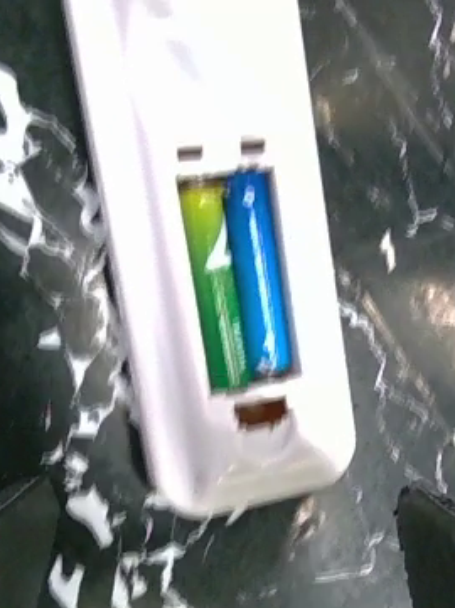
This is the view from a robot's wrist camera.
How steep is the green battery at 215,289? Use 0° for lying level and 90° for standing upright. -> 3 deg
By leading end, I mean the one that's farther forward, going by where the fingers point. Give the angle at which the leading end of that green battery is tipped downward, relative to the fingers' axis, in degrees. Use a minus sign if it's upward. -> -48
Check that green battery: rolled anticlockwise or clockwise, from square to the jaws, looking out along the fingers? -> Anticlockwise
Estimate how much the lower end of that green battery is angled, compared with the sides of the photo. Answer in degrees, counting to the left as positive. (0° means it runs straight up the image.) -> -9
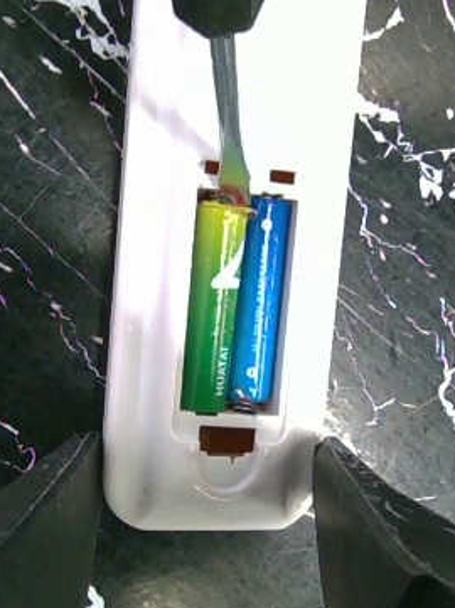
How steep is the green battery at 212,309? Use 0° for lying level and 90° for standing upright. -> 2 deg
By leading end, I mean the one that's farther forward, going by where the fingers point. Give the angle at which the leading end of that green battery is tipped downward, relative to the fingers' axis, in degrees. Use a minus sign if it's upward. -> -47
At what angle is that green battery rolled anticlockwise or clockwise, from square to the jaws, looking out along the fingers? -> Clockwise by 5 deg
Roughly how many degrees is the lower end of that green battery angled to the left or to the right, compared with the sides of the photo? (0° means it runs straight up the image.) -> To the left by 4 deg
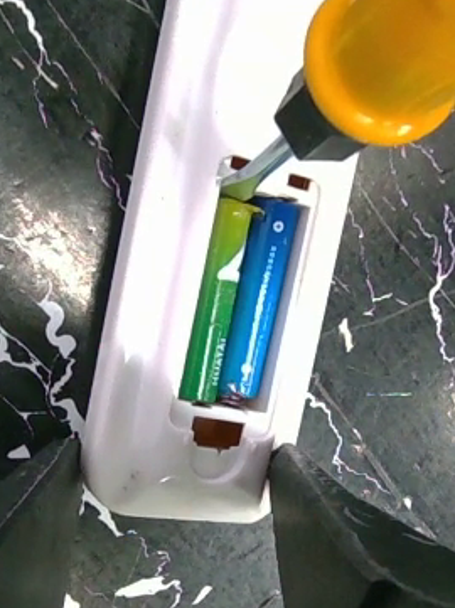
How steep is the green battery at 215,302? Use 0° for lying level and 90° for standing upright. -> 3 deg
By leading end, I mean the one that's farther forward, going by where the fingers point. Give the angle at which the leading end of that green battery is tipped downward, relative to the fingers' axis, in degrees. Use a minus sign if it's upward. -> -51
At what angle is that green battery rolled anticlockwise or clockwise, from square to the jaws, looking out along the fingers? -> Clockwise by 14 deg
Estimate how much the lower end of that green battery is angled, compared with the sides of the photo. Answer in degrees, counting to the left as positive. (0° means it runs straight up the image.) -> 12
